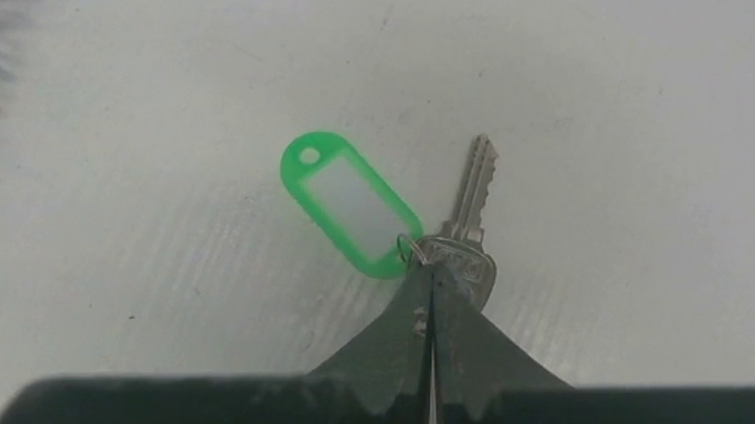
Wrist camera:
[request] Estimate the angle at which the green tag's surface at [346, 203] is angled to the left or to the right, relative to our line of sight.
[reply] 7° left
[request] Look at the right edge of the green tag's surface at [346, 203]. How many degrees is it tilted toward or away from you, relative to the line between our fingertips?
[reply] 3° away
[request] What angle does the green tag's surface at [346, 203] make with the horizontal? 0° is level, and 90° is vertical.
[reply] 0°
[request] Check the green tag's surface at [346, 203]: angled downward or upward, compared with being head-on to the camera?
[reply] Up
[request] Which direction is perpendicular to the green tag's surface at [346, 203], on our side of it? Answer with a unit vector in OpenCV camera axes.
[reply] [-0.06, -0.23, -0.97]
